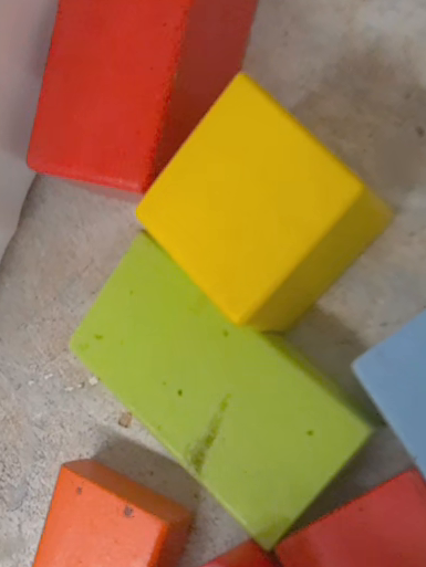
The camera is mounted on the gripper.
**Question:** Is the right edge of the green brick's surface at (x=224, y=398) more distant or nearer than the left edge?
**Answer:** nearer

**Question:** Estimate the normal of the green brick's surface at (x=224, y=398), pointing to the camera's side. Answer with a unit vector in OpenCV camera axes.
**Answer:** x=-0.37, y=-0.07, z=-0.93

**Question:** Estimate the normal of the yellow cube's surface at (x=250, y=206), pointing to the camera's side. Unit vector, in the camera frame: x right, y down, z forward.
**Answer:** x=-0.34, y=-0.03, z=-0.94

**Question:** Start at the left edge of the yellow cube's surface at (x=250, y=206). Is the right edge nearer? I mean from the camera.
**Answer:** yes

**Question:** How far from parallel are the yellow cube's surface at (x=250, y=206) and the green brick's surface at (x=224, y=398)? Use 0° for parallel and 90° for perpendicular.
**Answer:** 2°

